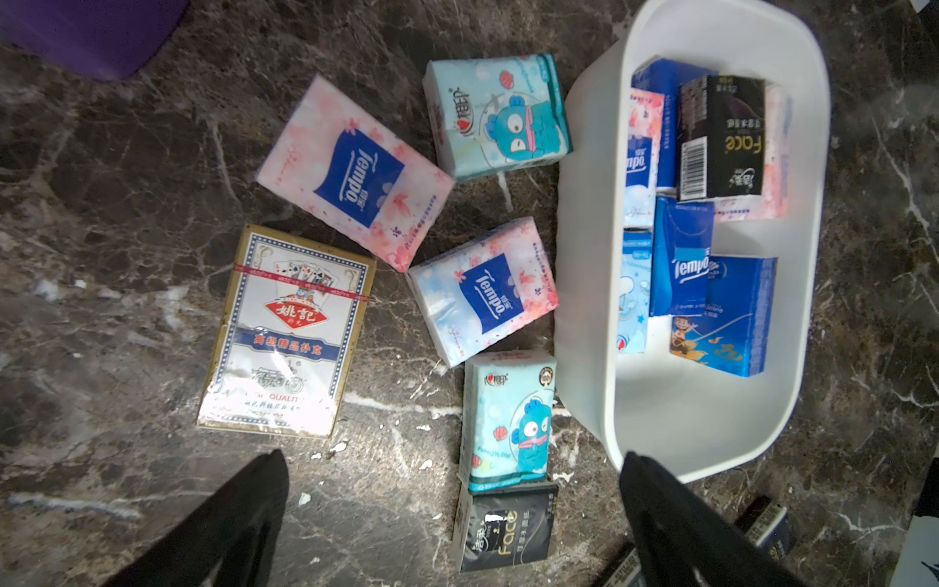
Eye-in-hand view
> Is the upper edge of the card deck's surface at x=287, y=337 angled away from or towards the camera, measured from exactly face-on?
towards
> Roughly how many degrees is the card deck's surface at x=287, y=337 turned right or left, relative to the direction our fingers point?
20° right
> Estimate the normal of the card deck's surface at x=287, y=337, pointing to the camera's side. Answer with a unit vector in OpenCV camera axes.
x=0.35, y=0.13, z=-0.93
